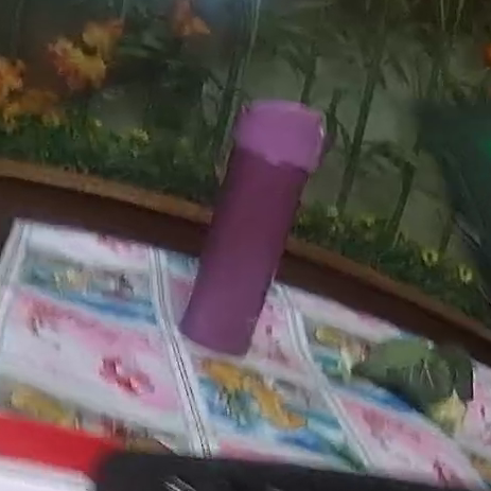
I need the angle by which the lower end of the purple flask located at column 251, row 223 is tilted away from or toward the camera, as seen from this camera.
8° away.
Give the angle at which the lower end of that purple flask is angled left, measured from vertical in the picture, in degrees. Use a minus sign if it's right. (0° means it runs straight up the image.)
19
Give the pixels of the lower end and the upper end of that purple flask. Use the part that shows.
column 206, row 347 and column 289, row 99
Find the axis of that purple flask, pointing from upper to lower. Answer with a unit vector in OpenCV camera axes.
[-0.35, 0.92, 0.17]
